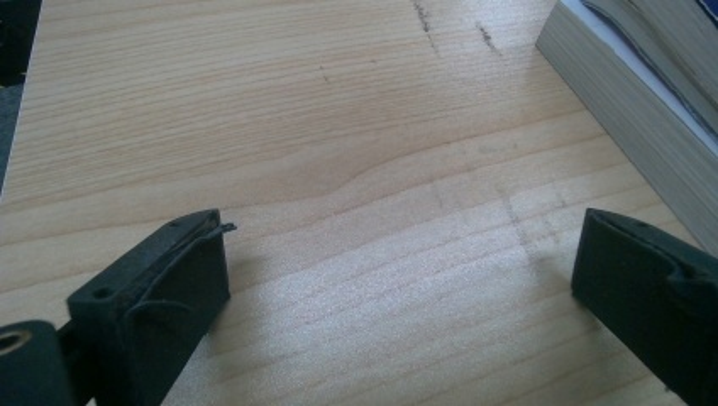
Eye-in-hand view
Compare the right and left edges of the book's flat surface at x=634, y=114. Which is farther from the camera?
left
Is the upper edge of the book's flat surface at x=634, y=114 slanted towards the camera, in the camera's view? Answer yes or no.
yes
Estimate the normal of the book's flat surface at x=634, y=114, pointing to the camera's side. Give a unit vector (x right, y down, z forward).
(-0.94, 0.29, -0.18)
